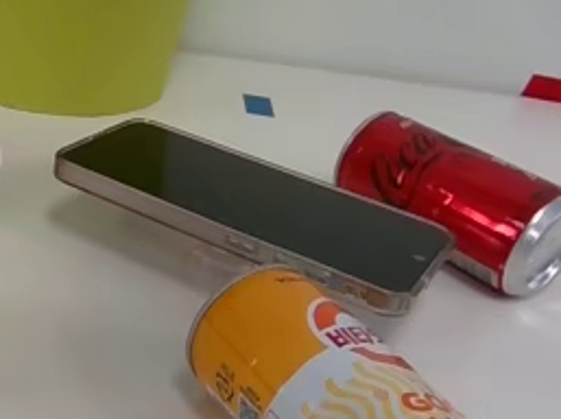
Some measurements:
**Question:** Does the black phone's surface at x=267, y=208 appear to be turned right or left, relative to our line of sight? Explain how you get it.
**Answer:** Normal (right, down, forward): (0.24, -0.89, -0.40)
Result: Right.

